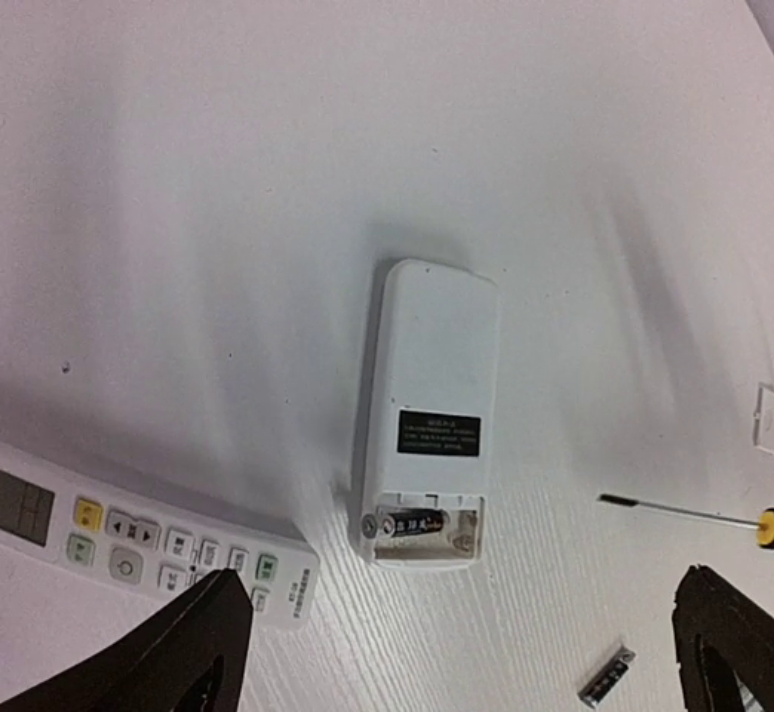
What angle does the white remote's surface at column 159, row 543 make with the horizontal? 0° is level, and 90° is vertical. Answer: 2°
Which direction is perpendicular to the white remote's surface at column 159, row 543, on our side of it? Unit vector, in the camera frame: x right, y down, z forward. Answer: (0.33, -0.16, -0.93)
